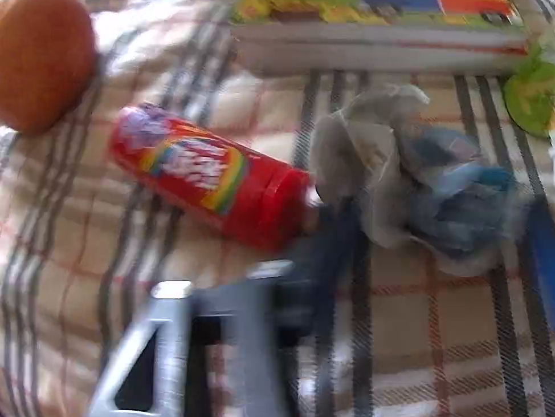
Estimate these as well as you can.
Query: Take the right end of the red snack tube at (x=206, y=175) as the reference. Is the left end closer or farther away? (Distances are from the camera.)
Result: farther away
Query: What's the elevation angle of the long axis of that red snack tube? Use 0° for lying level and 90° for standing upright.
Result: 1°
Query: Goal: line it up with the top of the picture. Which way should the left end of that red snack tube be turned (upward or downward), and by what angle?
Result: turn it 31° down
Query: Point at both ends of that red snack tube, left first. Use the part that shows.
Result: (x=117, y=115) and (x=302, y=226)
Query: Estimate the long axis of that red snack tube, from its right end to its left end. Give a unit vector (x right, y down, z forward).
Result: (-0.85, -0.39, 0.35)
